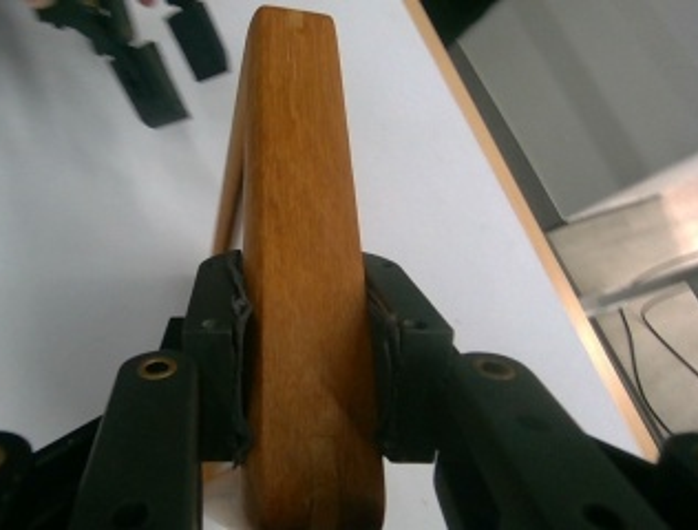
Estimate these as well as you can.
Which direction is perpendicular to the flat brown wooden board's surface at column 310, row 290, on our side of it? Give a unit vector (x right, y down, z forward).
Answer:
x=0.35, y=-0.40, z=-0.85
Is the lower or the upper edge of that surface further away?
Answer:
The upper edge
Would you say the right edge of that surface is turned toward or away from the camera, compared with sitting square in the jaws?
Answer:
Away from the camera
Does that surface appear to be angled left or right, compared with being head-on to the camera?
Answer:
Right
